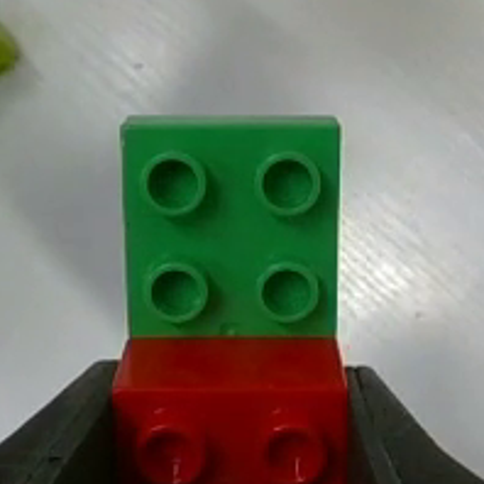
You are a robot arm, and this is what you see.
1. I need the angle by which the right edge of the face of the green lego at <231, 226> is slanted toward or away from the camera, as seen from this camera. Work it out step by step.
Normal (right, down, forward): x=-0.02, y=0.18, z=-0.98
Result: toward the camera by 2°
